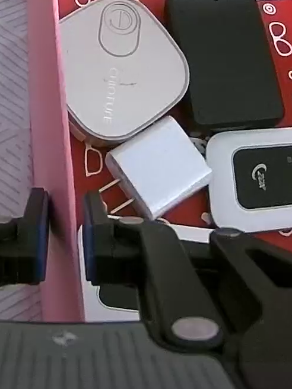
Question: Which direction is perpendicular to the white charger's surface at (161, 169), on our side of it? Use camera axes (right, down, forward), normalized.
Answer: (0.24, -0.19, -0.95)

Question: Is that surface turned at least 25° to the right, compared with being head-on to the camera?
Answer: No.

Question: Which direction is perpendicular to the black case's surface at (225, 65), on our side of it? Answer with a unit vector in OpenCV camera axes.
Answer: (0.21, -0.20, -0.96)

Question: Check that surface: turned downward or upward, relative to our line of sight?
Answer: Up.

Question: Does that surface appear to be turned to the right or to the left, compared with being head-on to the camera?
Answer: Right.

